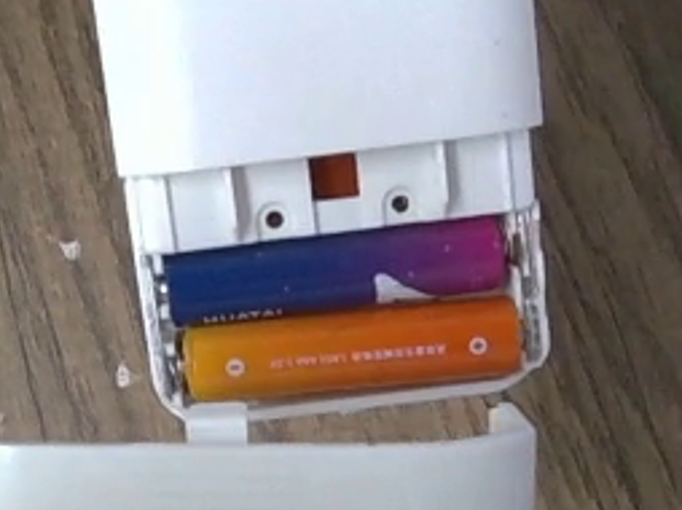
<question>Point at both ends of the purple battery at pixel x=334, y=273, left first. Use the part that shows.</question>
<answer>x=166, y=297 and x=506, y=248</answer>
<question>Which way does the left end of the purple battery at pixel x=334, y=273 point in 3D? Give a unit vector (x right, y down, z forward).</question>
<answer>(-0.99, 0.14, -0.06)</answer>
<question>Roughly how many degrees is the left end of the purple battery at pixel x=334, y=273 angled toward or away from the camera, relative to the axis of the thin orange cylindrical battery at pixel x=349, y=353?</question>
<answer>3° toward the camera</answer>
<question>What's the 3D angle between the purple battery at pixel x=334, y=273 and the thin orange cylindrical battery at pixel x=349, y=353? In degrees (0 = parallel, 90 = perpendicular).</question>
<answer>3°</answer>
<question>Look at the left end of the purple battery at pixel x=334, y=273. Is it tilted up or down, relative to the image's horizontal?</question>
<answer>Down</answer>
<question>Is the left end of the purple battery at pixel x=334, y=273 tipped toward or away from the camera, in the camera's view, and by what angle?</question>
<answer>3° toward the camera</answer>
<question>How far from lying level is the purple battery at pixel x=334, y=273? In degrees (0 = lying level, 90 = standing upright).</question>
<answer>0°</answer>
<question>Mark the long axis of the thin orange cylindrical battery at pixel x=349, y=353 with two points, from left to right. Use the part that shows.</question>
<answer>x=183, y=371 and x=521, y=334</answer>
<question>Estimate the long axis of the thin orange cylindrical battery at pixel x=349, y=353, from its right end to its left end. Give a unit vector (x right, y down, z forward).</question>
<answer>(-0.99, 0.12, -0.02)</answer>
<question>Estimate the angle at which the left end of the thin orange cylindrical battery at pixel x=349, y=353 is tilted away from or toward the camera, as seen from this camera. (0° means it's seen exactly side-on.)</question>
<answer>1° toward the camera</answer>
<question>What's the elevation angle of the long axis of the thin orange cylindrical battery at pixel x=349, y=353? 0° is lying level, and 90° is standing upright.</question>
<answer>3°</answer>
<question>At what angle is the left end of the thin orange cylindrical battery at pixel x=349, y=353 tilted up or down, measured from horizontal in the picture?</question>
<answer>6° down</answer>
